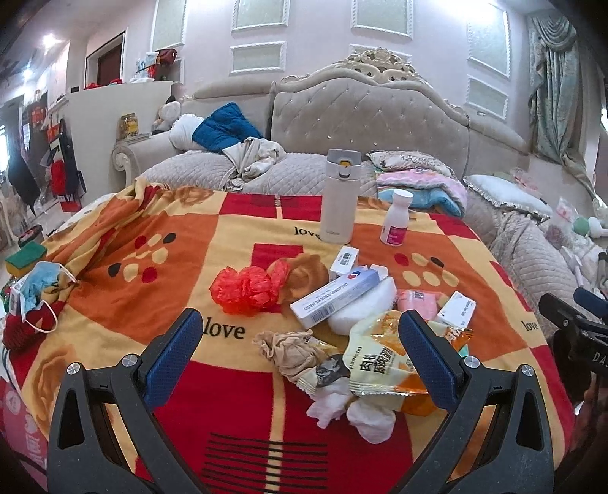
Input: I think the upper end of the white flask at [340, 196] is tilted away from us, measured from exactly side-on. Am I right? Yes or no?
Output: no
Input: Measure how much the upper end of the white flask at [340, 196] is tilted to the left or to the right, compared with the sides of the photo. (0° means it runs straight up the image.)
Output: 7 degrees right
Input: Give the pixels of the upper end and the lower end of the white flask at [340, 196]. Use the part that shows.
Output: [345, 150] and [334, 243]
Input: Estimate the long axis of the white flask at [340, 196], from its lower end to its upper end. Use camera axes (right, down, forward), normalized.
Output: (0.04, -0.81, -0.59)
